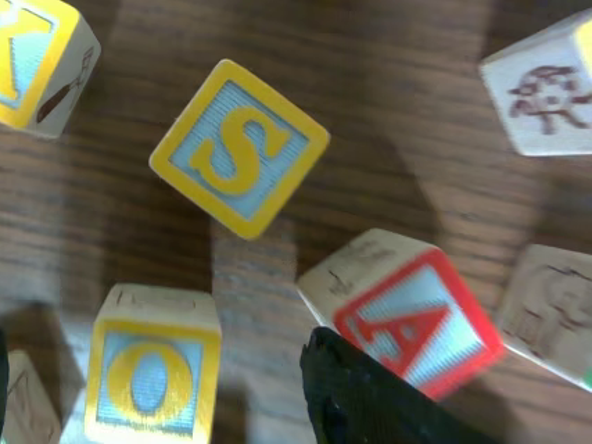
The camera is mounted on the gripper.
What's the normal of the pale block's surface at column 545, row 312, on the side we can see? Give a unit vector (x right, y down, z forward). x=-0.90, y=-0.34, z=-0.28
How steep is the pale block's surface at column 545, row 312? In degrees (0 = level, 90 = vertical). 90 degrees
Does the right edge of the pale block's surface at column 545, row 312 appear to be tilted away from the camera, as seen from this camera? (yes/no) No
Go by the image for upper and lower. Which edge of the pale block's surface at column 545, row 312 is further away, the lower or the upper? Upper
